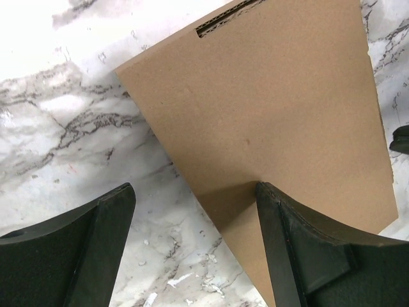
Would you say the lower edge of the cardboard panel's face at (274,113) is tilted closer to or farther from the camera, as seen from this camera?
Farther from the camera.
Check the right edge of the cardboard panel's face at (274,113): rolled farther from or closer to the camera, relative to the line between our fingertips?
Farther from the camera.
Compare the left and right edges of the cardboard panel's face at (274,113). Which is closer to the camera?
The left edge.
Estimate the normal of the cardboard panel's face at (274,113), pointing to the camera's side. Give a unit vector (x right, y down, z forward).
(0.31, 0.31, -0.90)
